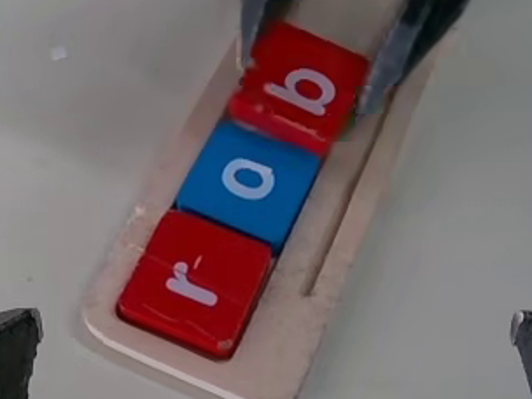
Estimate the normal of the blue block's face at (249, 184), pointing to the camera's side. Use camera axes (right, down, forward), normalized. x=0.12, y=-0.52, z=-0.84
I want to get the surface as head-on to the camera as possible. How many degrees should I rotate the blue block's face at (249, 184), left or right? turn it 7° left
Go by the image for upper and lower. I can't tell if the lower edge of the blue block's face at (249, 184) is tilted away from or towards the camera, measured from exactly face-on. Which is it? towards the camera
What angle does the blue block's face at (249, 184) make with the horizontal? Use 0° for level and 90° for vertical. 3°
